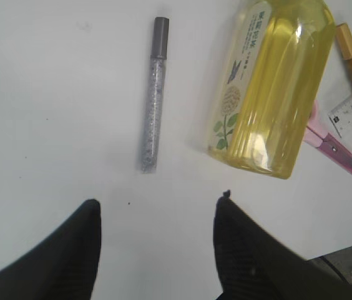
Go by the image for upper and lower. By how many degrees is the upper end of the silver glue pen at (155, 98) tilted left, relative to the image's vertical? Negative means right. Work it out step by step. Ends: upper (162, 17); lower (147, 173)
Result: -6
